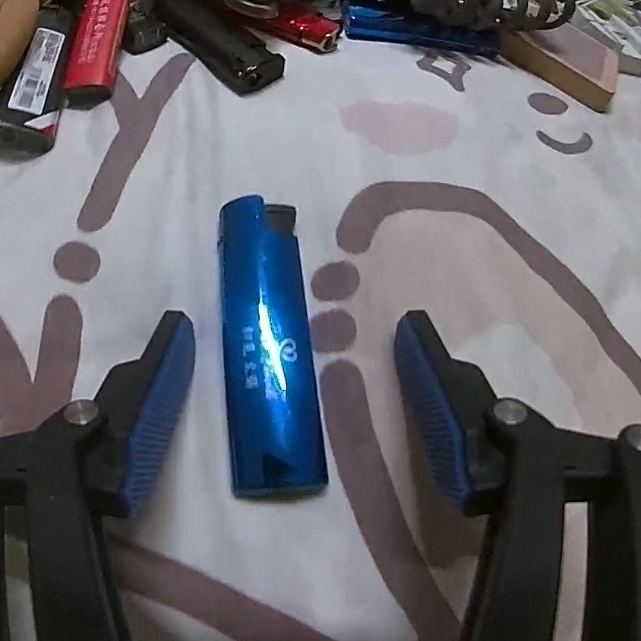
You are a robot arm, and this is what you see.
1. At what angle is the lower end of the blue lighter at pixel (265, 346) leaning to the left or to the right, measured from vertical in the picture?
To the right by 6 degrees
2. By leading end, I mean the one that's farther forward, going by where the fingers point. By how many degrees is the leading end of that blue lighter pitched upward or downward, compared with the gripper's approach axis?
Upward by 40 degrees
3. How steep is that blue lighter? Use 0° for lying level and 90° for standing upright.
2 degrees
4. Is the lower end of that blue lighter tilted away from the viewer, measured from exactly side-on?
No
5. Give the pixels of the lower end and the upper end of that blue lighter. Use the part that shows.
(282, 494) and (251, 196)
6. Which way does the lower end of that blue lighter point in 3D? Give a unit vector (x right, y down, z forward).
(0.15, 0.93, -0.34)
